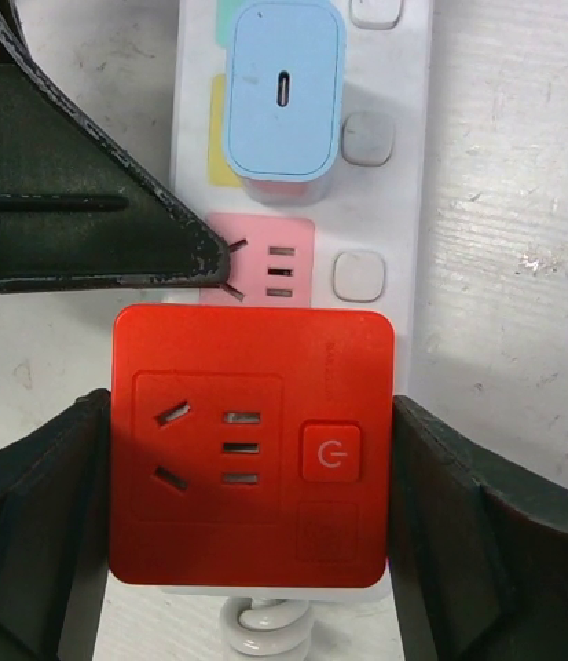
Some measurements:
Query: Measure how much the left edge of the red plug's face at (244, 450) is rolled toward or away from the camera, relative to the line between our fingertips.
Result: 1 degree toward.
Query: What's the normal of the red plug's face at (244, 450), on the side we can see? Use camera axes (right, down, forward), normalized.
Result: x=0.05, y=0.00, z=-1.00
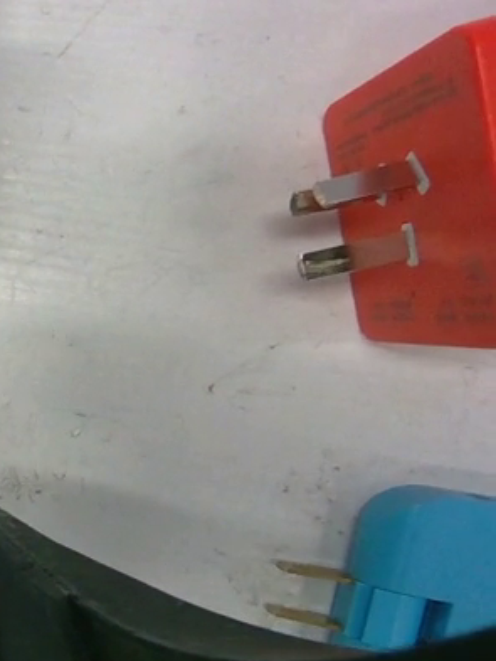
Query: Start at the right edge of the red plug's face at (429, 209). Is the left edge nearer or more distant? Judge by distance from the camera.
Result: More distant.
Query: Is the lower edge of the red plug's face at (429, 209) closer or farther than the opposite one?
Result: Farther.
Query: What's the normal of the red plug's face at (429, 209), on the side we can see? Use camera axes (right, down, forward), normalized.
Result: x=-0.94, y=0.19, z=-0.29
